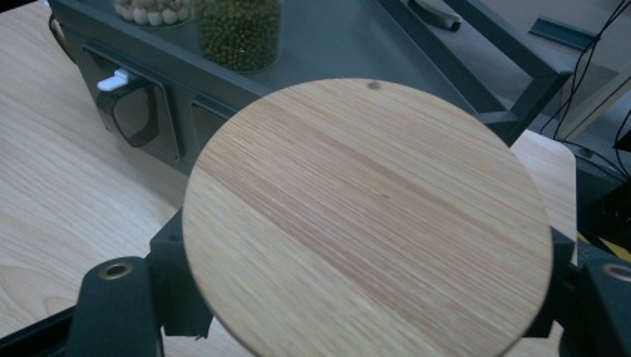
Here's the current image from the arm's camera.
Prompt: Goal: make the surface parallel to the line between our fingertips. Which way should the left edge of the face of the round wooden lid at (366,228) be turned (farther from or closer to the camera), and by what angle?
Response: 0°.

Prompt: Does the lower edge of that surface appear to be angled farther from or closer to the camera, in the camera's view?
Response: Closer to the camera.

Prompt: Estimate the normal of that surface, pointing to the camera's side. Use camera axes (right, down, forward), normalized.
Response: (0.01, -0.57, -0.82)

